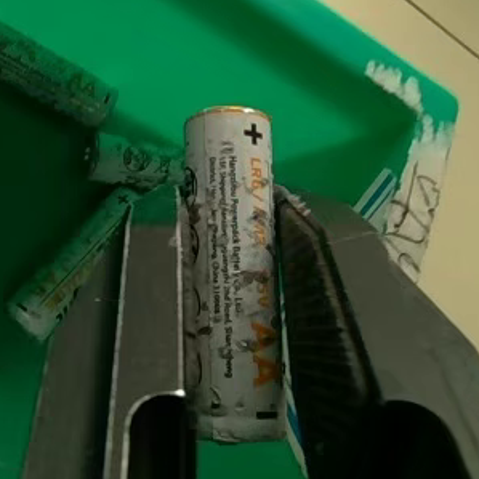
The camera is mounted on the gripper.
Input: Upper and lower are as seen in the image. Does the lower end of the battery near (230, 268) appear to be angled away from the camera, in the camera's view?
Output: no
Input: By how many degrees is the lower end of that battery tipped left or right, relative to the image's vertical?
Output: right by 1°
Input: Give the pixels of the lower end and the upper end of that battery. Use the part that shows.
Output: (233, 443) and (227, 106)
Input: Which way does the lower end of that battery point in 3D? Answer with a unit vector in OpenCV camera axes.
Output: (0.01, 0.97, -0.24)
